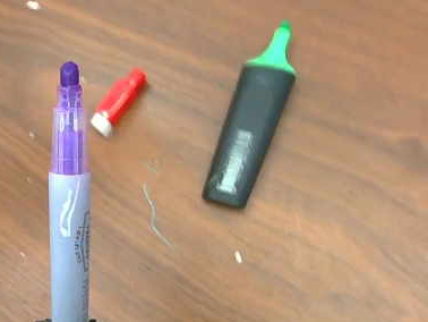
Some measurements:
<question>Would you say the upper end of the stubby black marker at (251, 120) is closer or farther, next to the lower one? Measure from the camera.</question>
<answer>Farther.</answer>
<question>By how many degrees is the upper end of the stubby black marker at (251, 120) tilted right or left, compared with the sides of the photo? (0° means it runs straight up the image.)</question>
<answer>Right by 19°.</answer>
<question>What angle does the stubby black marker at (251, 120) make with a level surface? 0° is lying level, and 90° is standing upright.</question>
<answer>3°.</answer>
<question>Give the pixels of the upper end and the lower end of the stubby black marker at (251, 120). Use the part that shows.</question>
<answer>(285, 21) and (222, 204)</answer>
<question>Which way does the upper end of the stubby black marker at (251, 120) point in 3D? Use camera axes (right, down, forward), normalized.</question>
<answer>(0.28, -0.93, 0.22)</answer>
